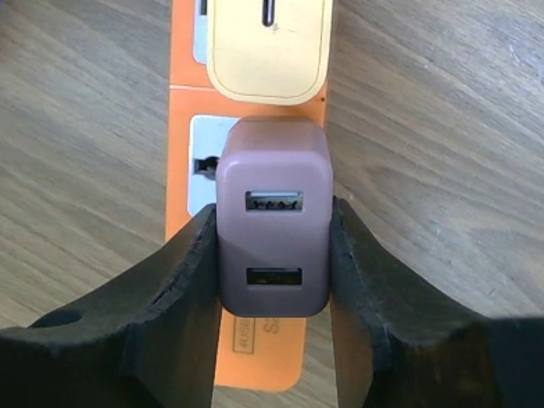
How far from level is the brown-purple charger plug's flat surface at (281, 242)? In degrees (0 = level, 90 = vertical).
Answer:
6 degrees
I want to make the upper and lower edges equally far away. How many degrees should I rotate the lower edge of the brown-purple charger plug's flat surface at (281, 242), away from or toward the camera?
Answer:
turn it 23 degrees toward the camera
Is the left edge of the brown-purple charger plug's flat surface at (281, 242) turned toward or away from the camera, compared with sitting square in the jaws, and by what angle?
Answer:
0 degrees
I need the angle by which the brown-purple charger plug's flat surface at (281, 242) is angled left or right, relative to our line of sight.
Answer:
2 degrees left
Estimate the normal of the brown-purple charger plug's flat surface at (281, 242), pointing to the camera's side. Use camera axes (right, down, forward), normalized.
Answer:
x=-0.05, y=0.33, z=-0.94
